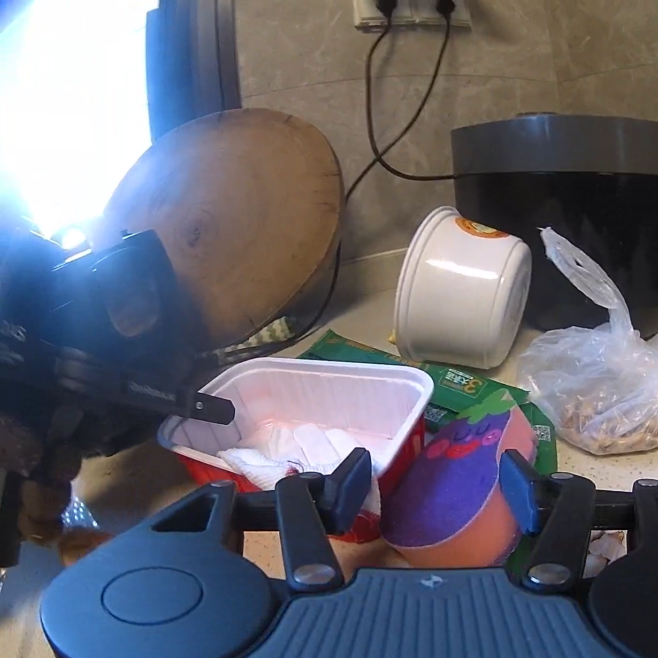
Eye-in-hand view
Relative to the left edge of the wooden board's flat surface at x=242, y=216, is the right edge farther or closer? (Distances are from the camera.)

Closer

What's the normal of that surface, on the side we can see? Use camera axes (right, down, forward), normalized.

[-0.16, 0.03, -0.99]

